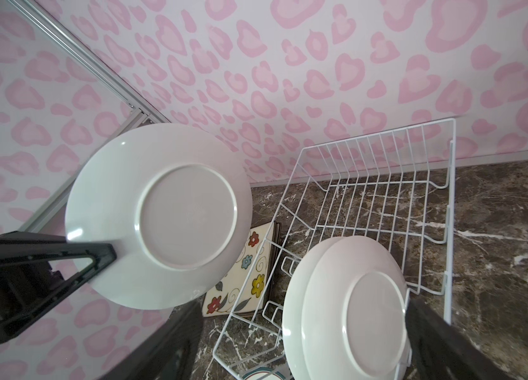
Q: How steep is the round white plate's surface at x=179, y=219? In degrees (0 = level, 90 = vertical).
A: 78°
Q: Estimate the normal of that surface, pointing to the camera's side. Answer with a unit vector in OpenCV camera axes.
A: [0.43, 0.00, -0.90]
